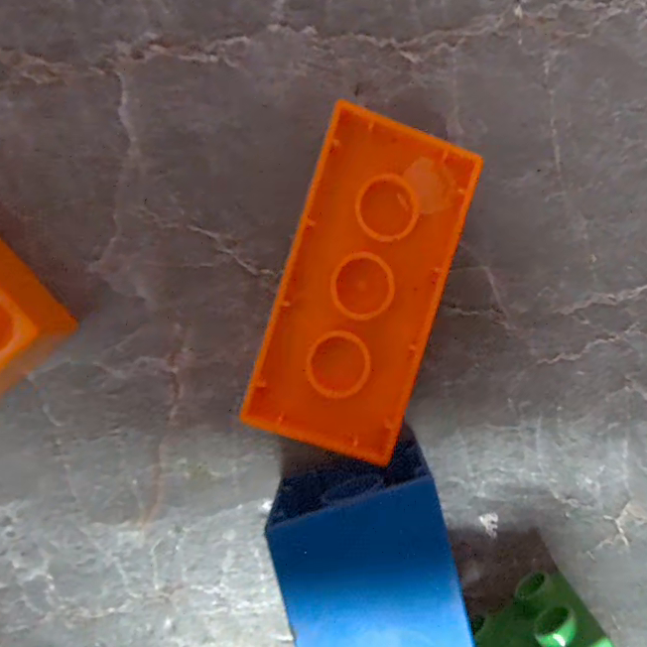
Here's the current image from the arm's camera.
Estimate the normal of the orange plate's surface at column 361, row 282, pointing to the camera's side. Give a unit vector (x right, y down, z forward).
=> [-0.09, 0.06, -0.99]
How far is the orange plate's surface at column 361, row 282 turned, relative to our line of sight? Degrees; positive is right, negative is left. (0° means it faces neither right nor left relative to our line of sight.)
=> -2
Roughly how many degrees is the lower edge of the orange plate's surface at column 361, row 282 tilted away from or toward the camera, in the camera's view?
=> 0 deg
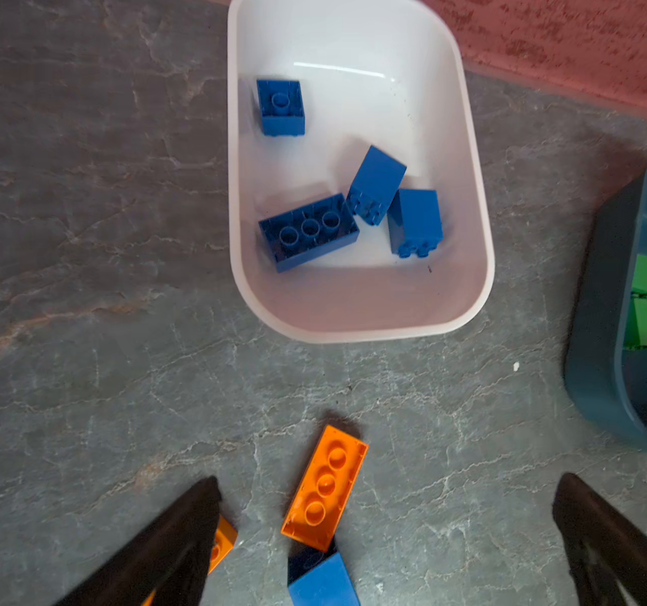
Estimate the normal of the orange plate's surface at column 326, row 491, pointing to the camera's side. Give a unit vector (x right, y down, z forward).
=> [0.04, -0.29, -0.96]
